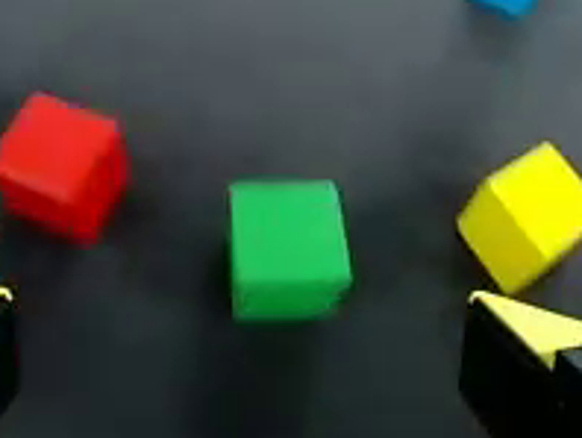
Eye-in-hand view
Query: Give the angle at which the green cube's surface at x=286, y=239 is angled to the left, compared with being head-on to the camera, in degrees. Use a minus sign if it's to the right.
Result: -6
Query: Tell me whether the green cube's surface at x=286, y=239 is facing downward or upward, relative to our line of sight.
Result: Up
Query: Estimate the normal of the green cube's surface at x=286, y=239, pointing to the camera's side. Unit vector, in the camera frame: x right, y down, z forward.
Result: [0.10, -0.46, -0.88]
